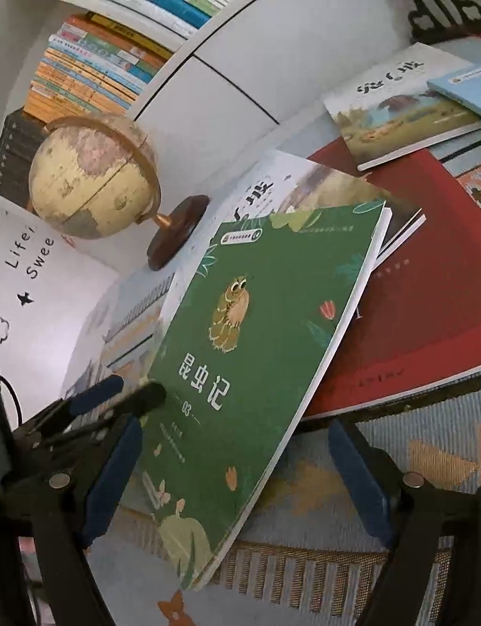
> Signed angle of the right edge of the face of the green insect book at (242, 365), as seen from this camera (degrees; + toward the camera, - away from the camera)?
49
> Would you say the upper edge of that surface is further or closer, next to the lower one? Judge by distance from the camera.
further
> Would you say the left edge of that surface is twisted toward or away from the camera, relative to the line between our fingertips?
away
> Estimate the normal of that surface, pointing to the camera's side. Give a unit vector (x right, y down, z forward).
[-0.73, -0.40, -0.56]
